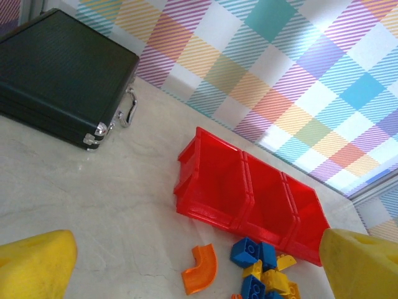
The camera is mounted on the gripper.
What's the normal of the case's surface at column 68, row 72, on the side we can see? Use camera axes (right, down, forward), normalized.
[0.55, -0.61, -0.57]

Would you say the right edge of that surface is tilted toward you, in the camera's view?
No

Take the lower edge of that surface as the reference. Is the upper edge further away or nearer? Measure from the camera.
Further away

